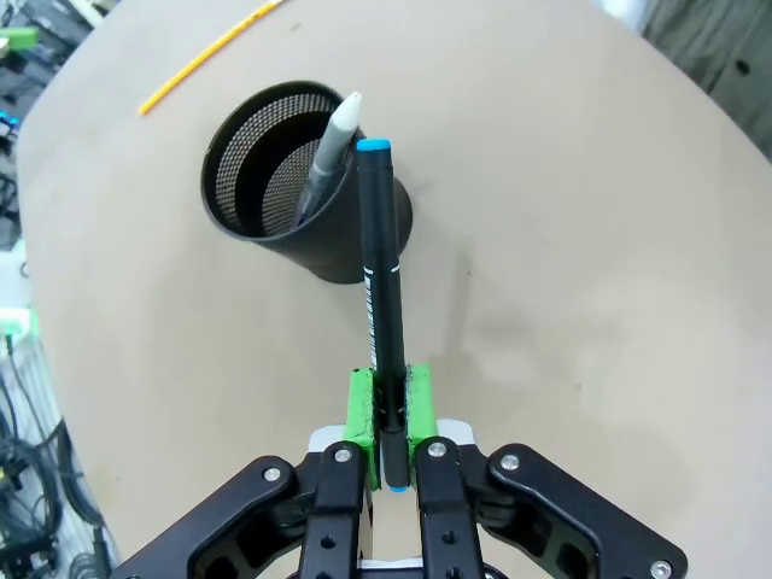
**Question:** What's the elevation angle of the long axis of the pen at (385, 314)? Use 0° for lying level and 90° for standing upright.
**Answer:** 31 deg

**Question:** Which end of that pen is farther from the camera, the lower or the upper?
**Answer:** the lower end

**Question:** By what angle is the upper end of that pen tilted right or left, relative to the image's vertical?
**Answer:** left by 3 deg

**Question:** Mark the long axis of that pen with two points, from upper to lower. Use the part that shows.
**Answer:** (376, 138) and (395, 489)

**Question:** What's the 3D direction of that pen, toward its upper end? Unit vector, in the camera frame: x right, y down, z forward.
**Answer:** [-0.05, -0.93, -0.36]

